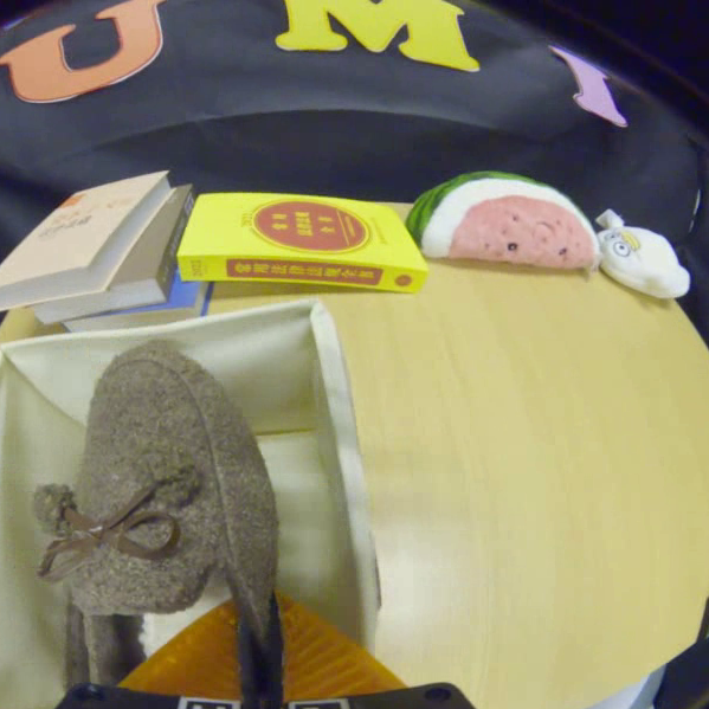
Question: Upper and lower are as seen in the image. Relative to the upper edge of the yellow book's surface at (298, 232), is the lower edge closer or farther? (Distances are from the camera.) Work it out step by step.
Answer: Normal (right, down, forward): (0.23, -0.60, -0.77)
Result: Closer

